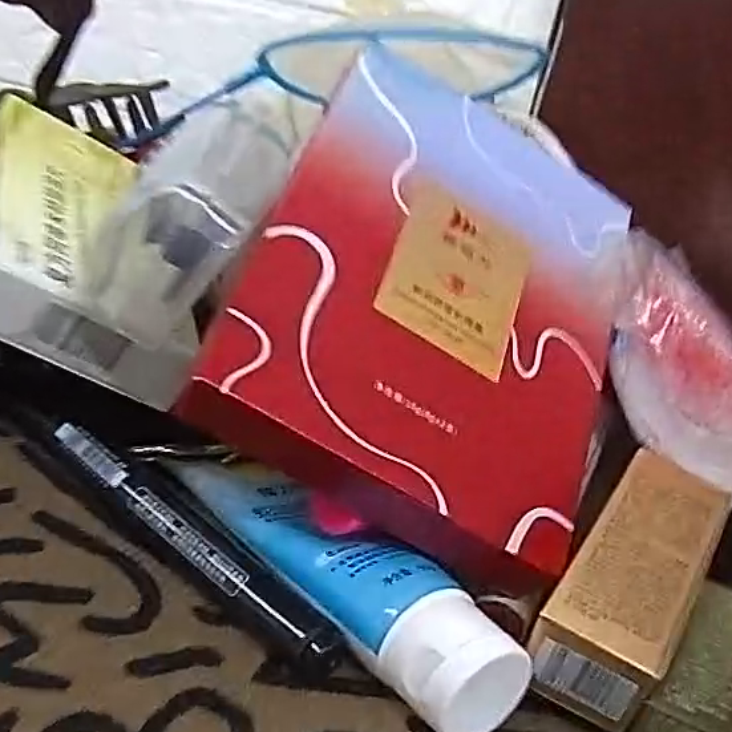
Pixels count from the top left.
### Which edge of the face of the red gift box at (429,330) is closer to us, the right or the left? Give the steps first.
Normal (right, down, forward): (0.40, -0.42, -0.82)
Result: left

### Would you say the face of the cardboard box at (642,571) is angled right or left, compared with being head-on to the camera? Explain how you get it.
Normal (right, down, forward): (0.19, -0.77, -0.61)
Result: right

